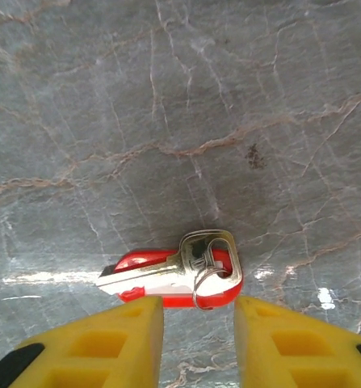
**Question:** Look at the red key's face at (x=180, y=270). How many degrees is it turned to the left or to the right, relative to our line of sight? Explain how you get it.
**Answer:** Normal (right, down, forward): [-0.11, 0.18, -0.98]
Result: 7° to the left

